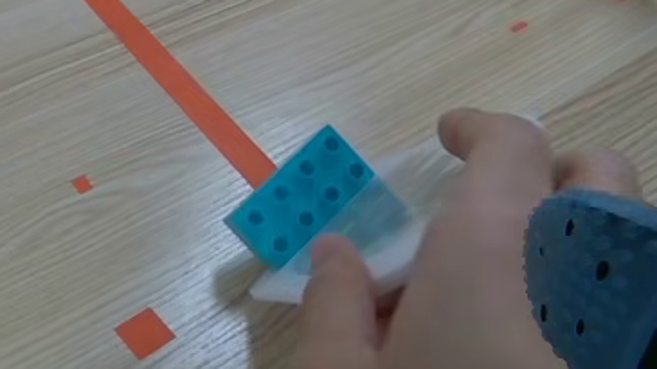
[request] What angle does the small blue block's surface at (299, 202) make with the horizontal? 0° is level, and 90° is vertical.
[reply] 26 degrees
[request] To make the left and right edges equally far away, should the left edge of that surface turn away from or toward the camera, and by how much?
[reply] Turn it away from the camera by 21 degrees
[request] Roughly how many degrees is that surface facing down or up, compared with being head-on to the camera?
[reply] Up by 12 degrees
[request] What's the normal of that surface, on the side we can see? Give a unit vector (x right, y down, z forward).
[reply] (0.38, -0.22, -0.90)
